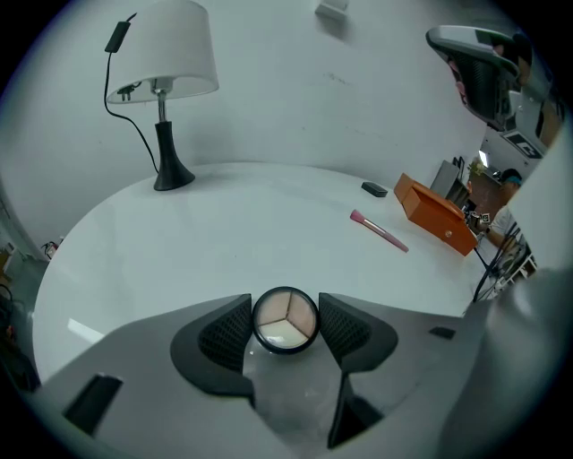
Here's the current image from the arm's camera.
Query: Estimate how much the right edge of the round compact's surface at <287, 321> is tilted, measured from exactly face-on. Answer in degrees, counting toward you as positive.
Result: -6
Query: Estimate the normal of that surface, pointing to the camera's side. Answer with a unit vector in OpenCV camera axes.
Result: x=0.10, y=-0.57, z=-0.81
